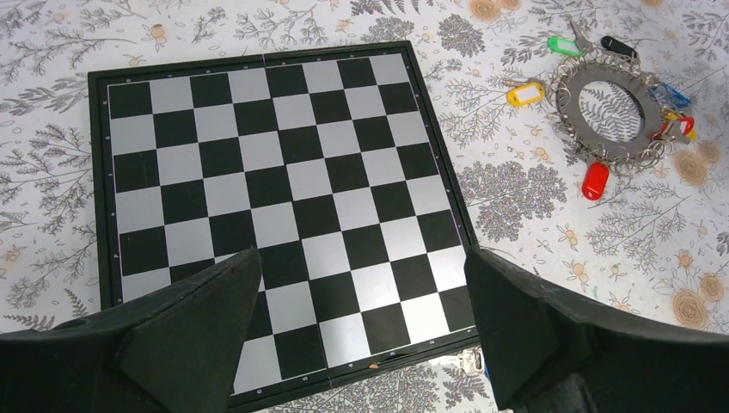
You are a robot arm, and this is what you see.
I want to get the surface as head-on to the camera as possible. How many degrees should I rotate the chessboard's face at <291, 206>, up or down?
turn it 18° down

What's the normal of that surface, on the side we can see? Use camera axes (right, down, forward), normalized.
[0.15, -0.30, -0.94]

